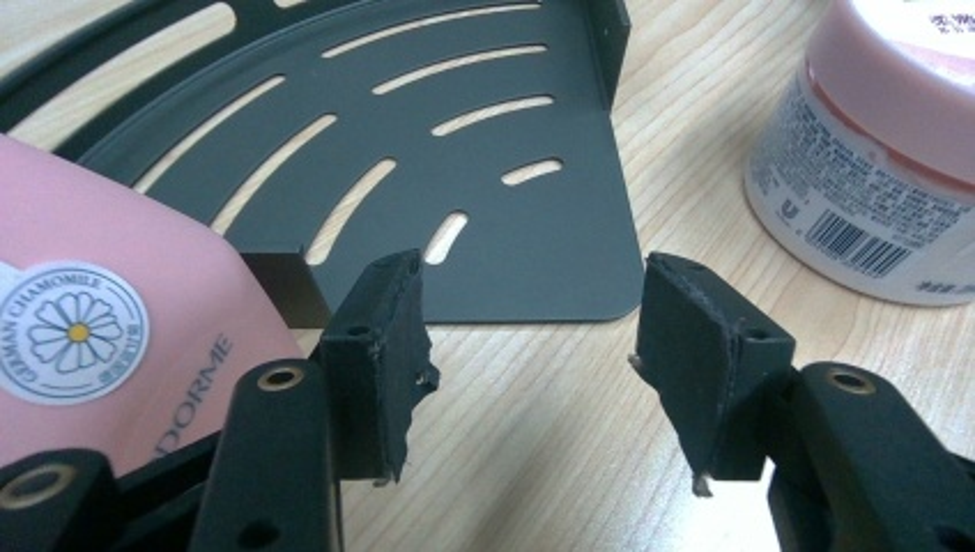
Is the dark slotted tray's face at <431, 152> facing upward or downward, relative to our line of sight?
up

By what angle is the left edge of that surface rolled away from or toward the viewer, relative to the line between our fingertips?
0°

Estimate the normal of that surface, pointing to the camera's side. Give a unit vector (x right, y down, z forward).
(-0.01, -0.56, -0.83)

